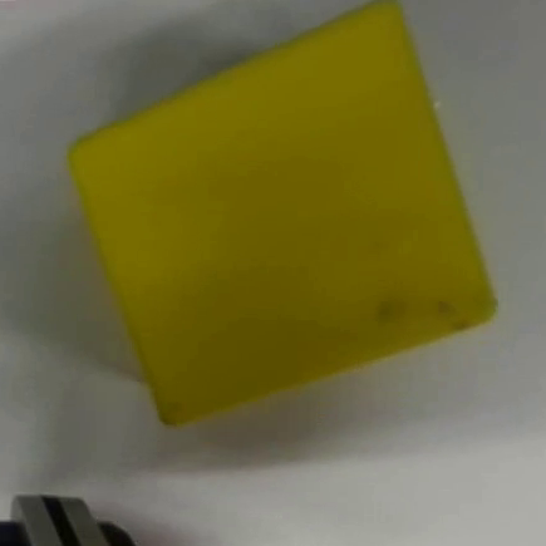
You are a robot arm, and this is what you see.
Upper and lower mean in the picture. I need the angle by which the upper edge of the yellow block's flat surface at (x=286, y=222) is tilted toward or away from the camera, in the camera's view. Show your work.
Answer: Normal (right, down, forward): [0.11, 0.01, -0.99]
Result: 3° away
